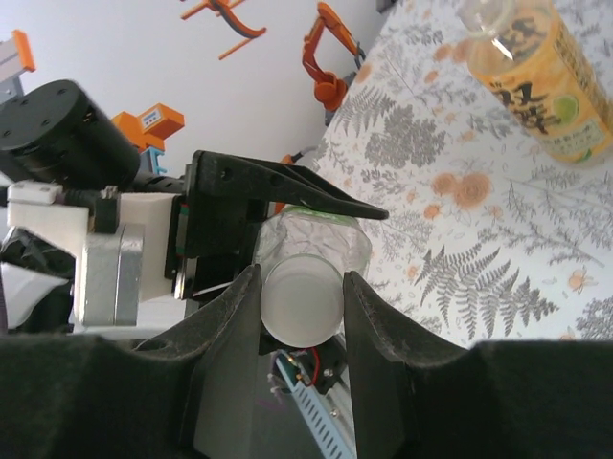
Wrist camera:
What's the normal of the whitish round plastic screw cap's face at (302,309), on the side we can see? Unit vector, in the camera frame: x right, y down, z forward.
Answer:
(0.03, 0.12, -0.99)
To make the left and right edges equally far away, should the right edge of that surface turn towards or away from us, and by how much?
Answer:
Turn it 1° towards us.
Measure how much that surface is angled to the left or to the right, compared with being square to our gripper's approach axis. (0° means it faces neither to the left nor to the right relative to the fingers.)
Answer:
3° right.
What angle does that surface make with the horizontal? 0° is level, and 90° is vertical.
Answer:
60°.
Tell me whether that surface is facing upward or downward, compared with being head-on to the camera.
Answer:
Down.
